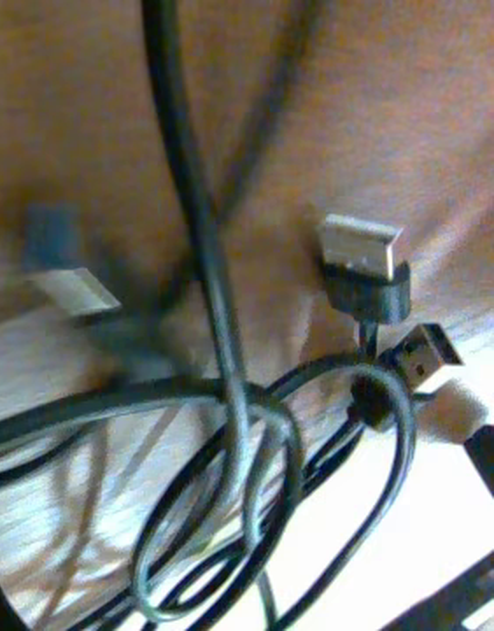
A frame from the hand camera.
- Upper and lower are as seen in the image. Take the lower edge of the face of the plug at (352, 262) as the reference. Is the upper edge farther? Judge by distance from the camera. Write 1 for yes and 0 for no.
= 0
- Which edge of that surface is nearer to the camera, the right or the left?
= right
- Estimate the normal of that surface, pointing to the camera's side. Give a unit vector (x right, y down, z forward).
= [-0.37, 0.67, -0.64]
